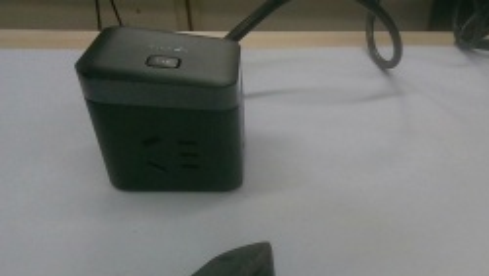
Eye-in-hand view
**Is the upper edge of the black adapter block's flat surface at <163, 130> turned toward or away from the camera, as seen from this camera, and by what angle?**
28 degrees toward

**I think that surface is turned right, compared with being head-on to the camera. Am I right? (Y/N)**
N

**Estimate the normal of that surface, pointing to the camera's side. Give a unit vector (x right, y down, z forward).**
(-0.07, 0.47, -0.88)

